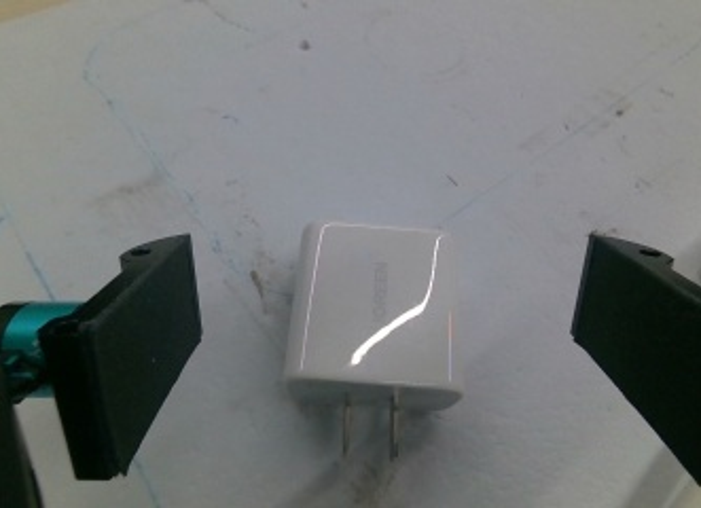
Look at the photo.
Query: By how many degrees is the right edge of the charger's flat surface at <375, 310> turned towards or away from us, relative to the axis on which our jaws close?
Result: away from us by 2 degrees
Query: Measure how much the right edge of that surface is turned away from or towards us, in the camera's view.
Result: away from us by 6 degrees
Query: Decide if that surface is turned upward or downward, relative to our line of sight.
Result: upward
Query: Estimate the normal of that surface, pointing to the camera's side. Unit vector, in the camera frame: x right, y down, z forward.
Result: x=0.04, y=-0.53, z=-0.85
